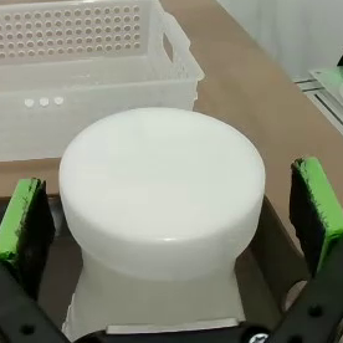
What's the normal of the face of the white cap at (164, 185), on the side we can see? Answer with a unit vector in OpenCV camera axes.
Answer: [-0.06, -0.74, -0.67]
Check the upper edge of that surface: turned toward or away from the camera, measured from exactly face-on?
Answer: away
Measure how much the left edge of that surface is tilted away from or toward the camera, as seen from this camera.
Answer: 5° away
